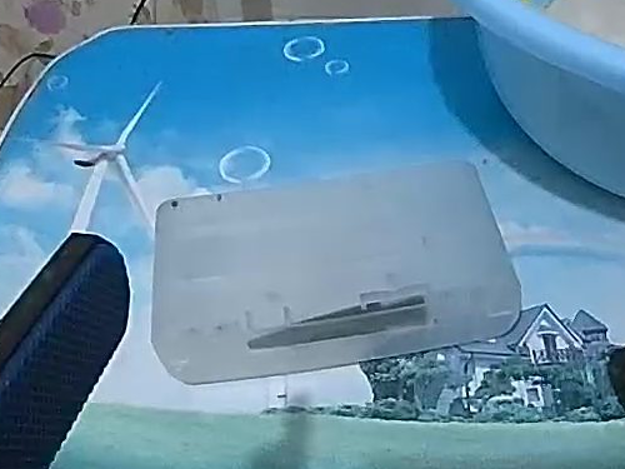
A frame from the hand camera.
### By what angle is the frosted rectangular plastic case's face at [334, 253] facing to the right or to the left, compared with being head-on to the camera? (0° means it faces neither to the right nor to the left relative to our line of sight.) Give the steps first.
Normal (right, down, forward): x=-0.12, y=-0.63, z=-0.77
Result: Left by 7°

